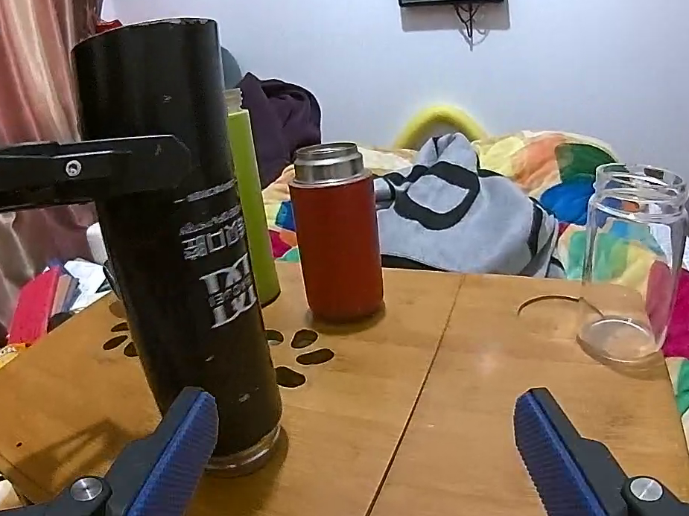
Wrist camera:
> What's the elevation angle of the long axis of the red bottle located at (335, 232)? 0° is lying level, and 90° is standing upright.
89°
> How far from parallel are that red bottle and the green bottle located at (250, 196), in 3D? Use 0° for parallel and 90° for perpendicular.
1°
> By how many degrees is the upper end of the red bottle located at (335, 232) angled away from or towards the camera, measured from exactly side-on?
19° towards the camera
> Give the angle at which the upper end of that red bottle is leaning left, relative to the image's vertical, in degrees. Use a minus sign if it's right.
6
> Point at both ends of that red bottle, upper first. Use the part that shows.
(326, 143) and (345, 322)
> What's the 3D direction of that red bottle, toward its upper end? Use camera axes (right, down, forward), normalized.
x=-0.09, y=-0.93, z=-0.37
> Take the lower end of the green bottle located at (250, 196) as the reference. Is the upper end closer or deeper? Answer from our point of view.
closer
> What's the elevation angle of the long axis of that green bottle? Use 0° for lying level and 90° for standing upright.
89°
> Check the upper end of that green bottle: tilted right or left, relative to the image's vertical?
left
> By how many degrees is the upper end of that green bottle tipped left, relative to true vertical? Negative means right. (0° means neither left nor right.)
0
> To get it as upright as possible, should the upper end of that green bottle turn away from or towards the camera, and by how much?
turn it 1° towards the camera
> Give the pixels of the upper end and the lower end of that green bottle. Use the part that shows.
(234, 88) and (270, 304)
